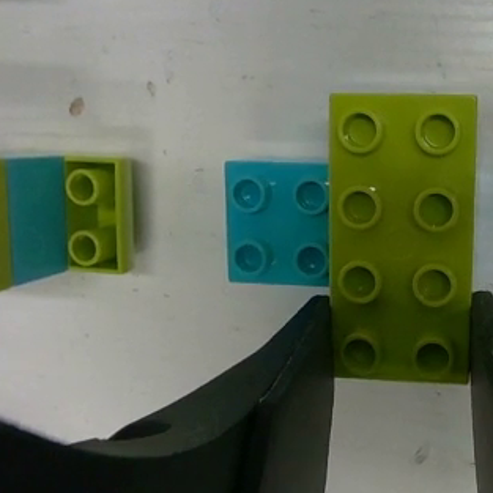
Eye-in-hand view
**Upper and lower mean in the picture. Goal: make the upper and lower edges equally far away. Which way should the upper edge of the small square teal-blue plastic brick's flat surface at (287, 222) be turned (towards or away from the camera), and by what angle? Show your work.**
Normal (right, down, forward): [-0.41, 0.17, -0.90]
Result: Turn it 8° away from the camera.

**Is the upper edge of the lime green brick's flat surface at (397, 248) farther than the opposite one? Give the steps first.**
Normal (right, down, forward): [-0.34, 0.19, -0.92]
Result: No.

